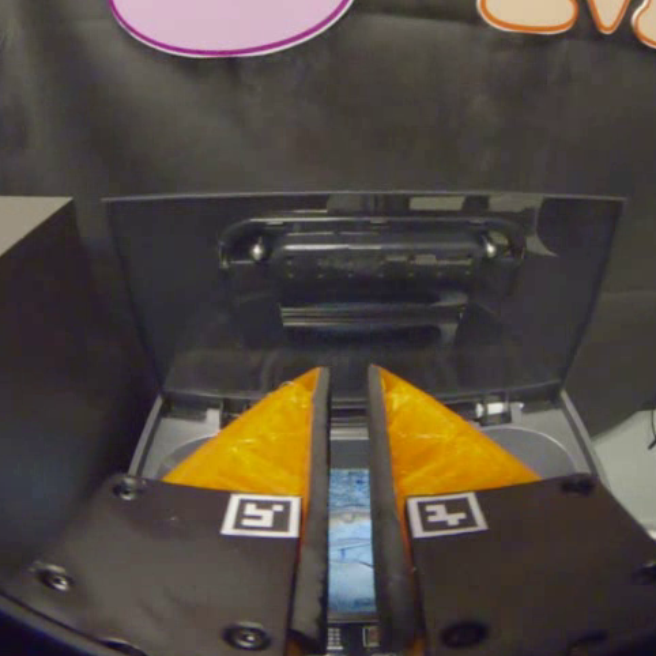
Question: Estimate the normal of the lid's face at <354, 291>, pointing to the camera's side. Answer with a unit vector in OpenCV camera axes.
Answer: (-0.03, 0.66, -0.75)

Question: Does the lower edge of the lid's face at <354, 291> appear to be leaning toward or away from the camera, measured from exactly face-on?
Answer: away

